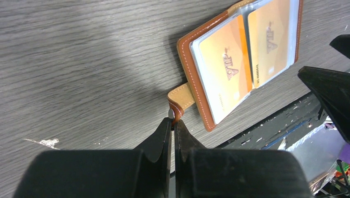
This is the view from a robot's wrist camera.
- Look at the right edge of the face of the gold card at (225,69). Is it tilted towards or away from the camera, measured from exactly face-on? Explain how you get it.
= Normal (right, down, forward): [0.53, 0.33, -0.78]
Result: Away from the camera
